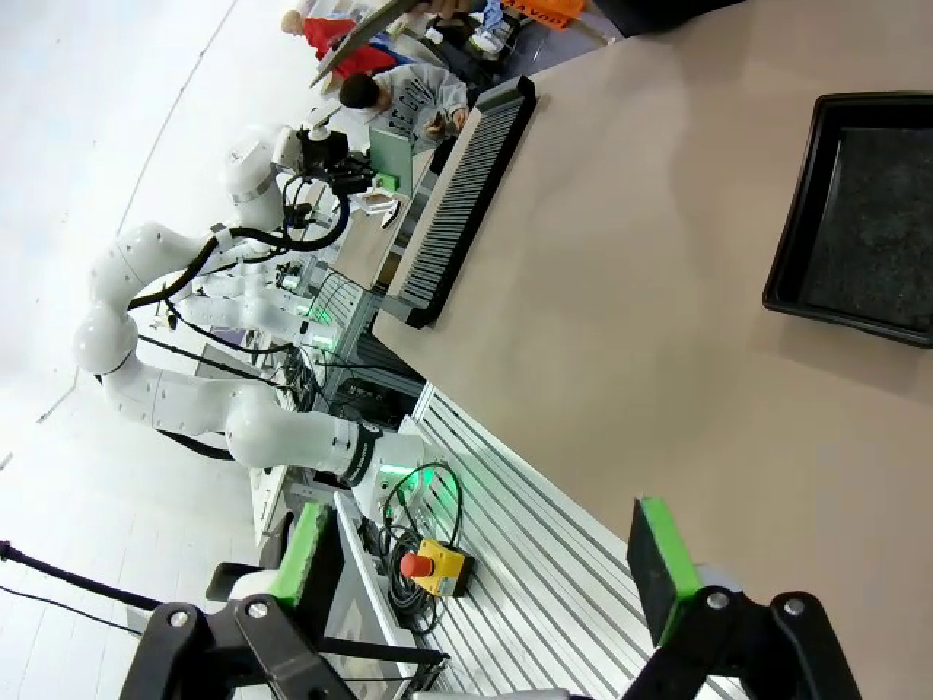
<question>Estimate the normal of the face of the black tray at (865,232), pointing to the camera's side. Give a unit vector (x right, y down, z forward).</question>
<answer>(-0.84, -0.36, -0.42)</answer>
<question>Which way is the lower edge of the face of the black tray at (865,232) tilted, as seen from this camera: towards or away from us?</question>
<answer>towards</answer>
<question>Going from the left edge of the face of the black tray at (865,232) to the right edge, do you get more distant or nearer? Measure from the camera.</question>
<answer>nearer</answer>
